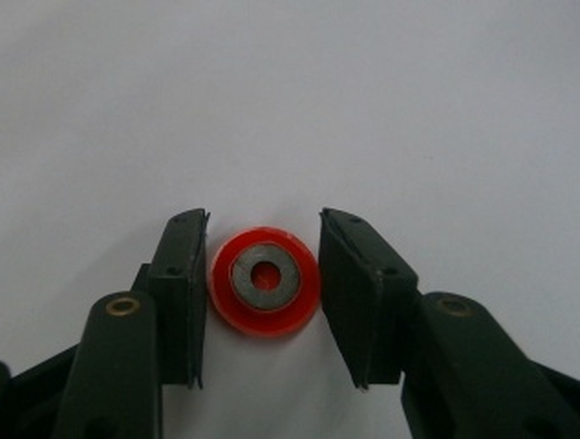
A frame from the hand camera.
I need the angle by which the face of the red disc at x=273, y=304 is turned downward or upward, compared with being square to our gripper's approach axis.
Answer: 30° up
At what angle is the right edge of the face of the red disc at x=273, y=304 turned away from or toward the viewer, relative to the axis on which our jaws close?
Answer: 3° away
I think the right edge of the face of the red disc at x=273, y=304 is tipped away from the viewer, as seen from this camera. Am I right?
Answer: yes
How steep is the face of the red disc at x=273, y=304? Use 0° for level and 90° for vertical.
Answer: 10°
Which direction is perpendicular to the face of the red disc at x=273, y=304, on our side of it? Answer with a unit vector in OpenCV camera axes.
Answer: (0.22, -0.21, -0.95)
